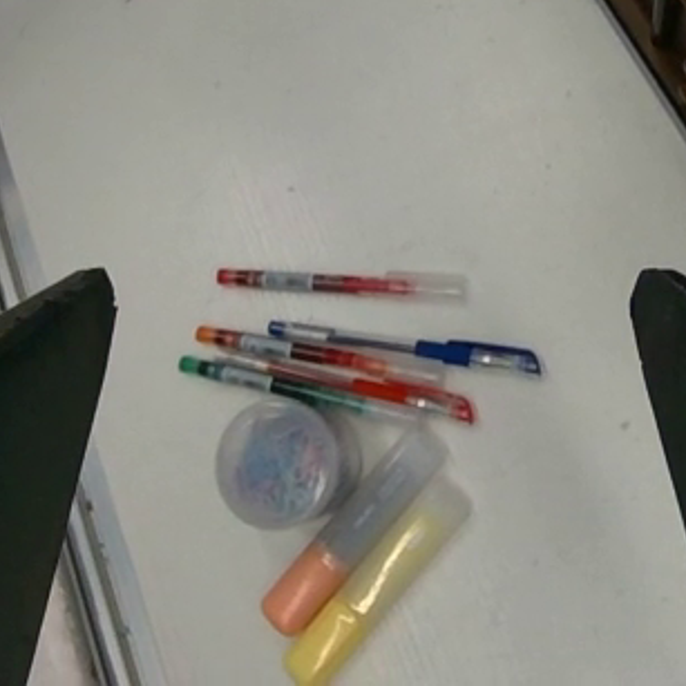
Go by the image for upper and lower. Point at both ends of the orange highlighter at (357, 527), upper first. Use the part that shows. (434, 436) and (274, 626)
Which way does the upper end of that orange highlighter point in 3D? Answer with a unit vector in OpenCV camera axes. [0.67, -0.74, 0.03]
